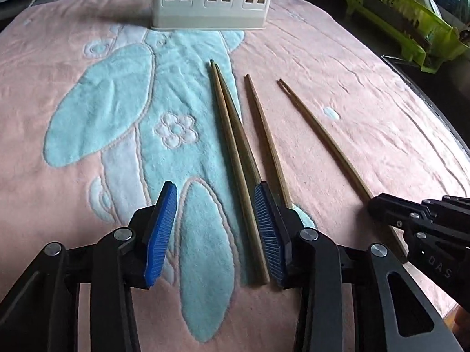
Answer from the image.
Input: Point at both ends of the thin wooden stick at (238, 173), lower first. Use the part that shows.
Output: (265, 284) and (210, 61)
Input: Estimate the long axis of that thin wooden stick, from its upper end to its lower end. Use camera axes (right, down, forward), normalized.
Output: (0.20, 0.86, -0.48)
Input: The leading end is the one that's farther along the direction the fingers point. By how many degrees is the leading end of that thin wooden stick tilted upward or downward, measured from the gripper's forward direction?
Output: 33 deg upward
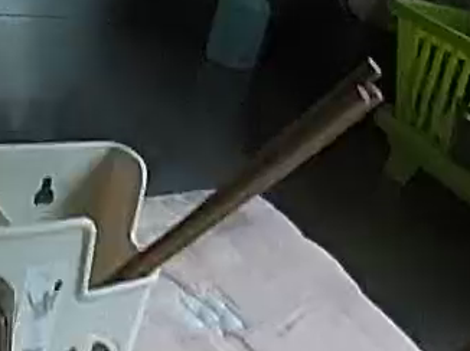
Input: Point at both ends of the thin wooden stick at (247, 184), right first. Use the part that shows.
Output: (383, 74) and (108, 292)
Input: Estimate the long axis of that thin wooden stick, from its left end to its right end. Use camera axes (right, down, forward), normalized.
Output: (0.73, -0.58, -0.35)
